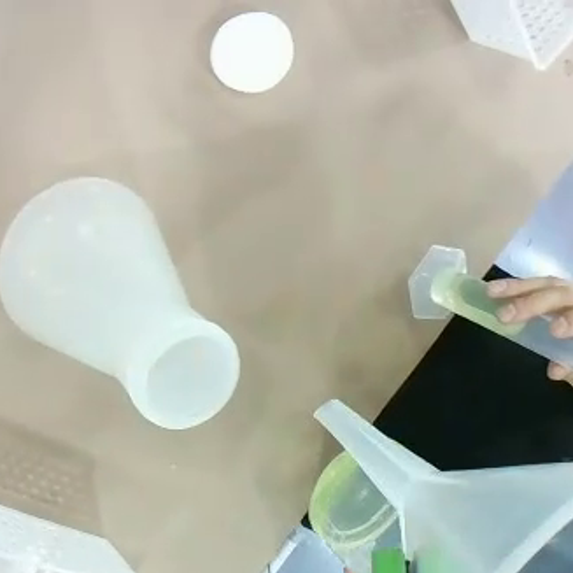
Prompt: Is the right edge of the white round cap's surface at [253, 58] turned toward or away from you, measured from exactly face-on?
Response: away from me

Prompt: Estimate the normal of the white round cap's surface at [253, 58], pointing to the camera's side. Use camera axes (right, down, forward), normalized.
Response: (0.55, 0.35, -0.76)

